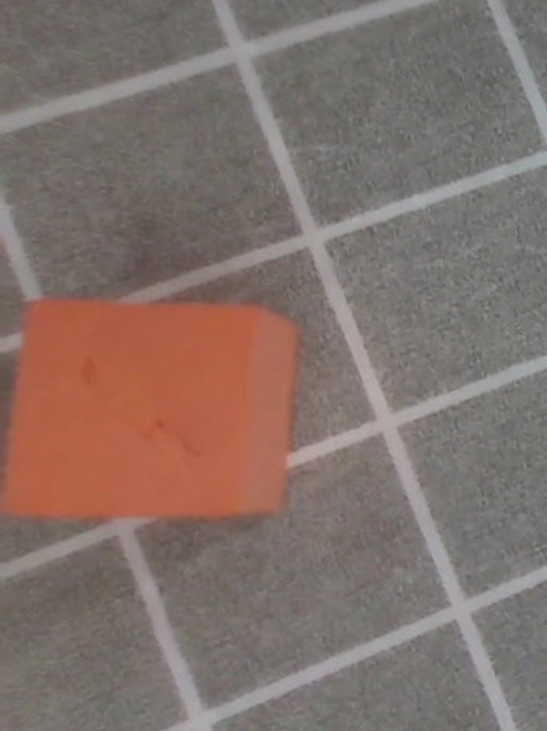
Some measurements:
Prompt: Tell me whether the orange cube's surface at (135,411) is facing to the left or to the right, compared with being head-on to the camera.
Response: To the left

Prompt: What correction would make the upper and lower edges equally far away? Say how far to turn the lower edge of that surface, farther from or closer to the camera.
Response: Turn it farther from the camera by 2 degrees

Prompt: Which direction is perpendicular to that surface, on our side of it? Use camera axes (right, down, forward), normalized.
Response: x=-0.21, y=-0.06, z=-0.98

